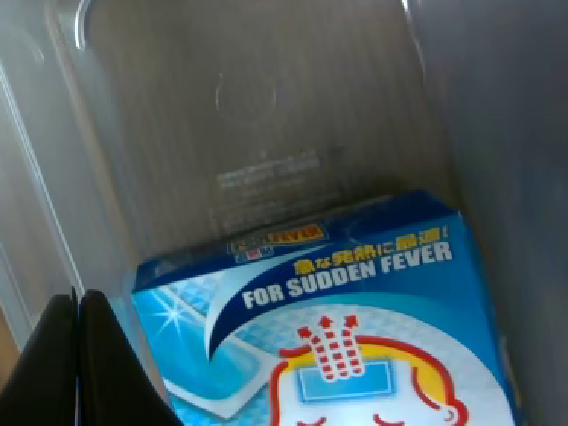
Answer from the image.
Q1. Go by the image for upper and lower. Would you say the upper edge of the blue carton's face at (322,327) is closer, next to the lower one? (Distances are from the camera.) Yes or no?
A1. yes

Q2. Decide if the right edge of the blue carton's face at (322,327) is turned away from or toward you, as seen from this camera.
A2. away from me

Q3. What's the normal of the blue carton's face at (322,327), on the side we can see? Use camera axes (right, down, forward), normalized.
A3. [0.20, 0.33, -0.92]

